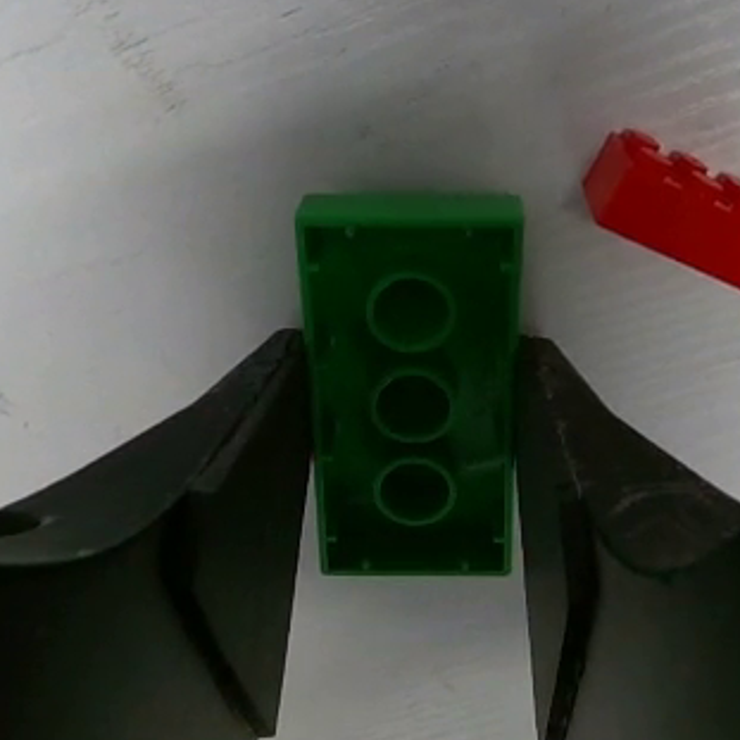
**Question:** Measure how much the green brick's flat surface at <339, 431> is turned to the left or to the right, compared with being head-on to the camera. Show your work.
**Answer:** Normal (right, down, forward): x=-0.08, y=0.48, z=-0.87
Result: to the left by 7°

